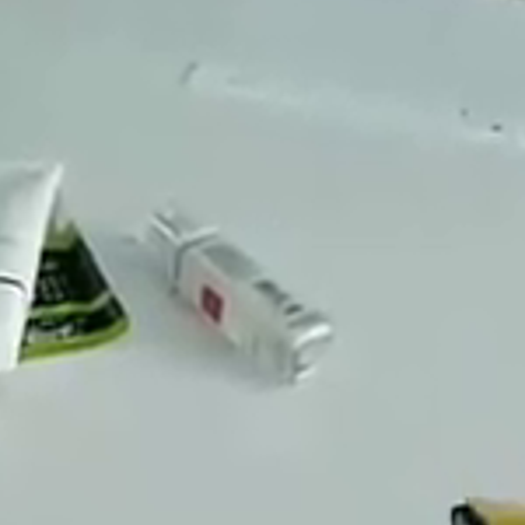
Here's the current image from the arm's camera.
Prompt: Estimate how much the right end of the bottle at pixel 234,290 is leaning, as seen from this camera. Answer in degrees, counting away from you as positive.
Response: -37

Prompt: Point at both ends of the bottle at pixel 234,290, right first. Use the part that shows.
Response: 314,363 and 153,218

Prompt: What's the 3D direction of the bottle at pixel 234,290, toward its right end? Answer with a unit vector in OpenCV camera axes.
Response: [0.63, 0.51, -0.58]

